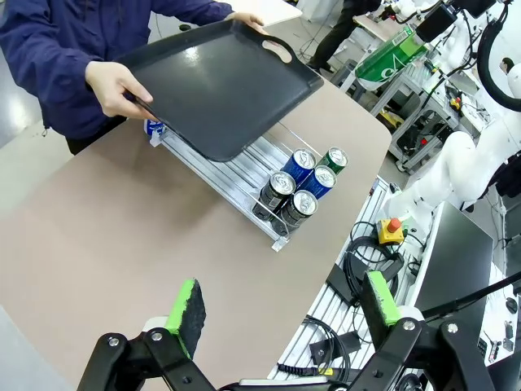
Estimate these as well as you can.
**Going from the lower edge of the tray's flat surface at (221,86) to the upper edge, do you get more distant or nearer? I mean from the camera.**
More distant.

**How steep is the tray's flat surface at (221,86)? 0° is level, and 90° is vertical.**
2°.

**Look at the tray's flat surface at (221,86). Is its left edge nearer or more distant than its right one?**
Nearer.

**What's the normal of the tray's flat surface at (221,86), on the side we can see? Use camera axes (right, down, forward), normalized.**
[0.36, -0.46, -0.81]

